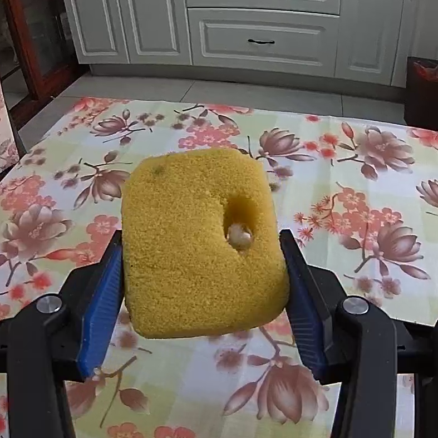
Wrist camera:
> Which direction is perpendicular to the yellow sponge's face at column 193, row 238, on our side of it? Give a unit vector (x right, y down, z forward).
(-0.04, -0.45, -0.89)
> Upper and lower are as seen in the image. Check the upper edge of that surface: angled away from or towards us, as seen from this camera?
Away
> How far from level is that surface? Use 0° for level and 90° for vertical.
14°
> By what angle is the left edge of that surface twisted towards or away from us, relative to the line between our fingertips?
5° away
